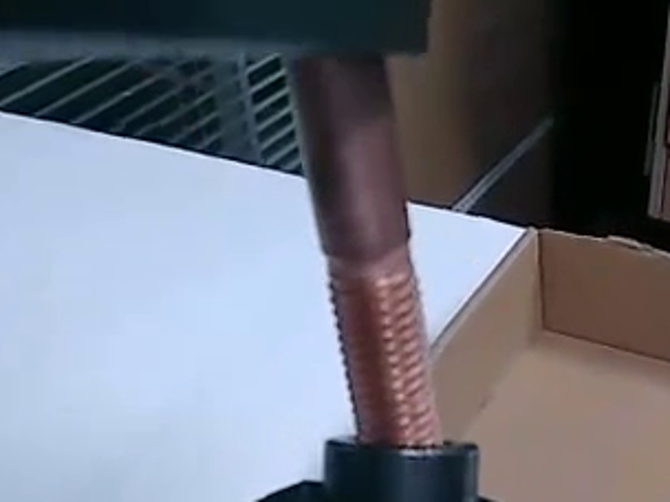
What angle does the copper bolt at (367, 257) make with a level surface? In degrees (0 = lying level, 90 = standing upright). 72 deg.
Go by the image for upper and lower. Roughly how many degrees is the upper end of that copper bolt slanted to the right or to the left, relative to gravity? Left by 2 deg.
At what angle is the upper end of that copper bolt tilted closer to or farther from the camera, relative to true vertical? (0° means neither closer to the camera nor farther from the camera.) Farther by 18 deg.
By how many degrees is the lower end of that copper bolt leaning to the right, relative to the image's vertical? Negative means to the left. 10
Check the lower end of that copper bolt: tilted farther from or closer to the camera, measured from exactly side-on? Farther.
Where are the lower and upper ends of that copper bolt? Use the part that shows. (401, 451) and (331, 54)
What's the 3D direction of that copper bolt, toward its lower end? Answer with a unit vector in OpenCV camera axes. (0.18, 0.94, 0.29)
